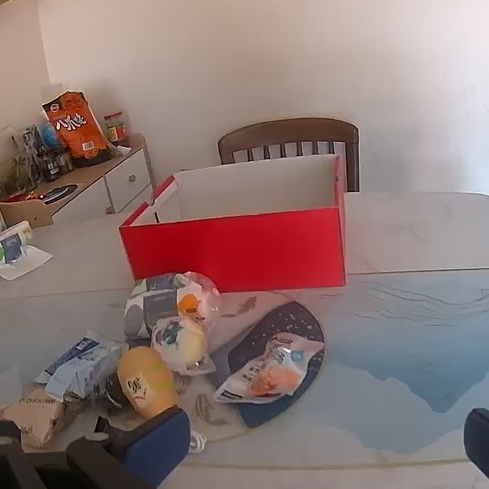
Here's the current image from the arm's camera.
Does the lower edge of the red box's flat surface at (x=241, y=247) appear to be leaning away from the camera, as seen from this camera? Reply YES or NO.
YES
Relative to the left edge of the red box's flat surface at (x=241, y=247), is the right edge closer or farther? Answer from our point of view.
Closer
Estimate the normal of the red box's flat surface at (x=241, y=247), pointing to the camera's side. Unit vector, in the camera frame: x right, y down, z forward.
(-0.13, 0.50, -0.86)
